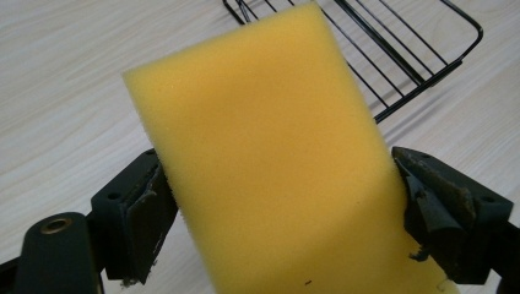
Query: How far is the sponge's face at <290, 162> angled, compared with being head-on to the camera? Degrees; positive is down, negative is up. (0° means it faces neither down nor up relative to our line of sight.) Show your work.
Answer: Normal (right, down, forward): (0.10, -0.06, -0.99)
Result: 0
